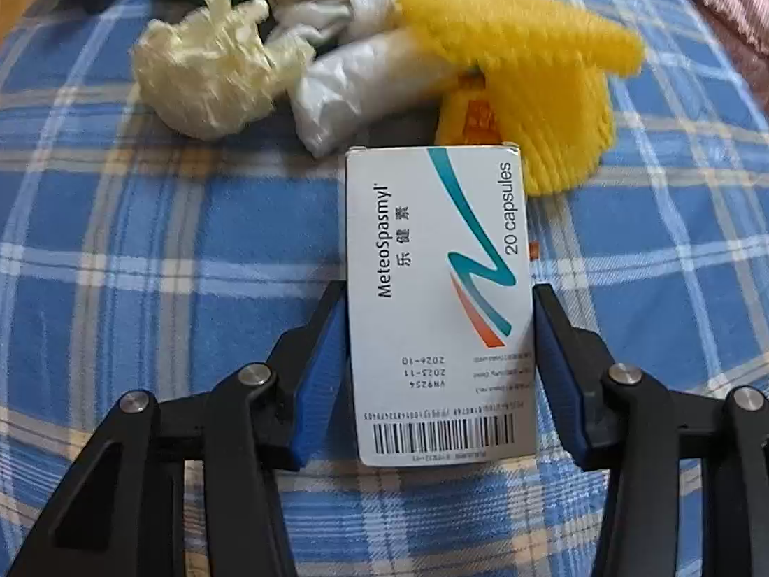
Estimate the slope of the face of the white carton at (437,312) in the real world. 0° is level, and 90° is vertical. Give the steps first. Normal (right, down, forward): (-0.07, -0.03, -1.00)
Up: (0.11, -0.29, -0.95)
Result: 19 degrees.
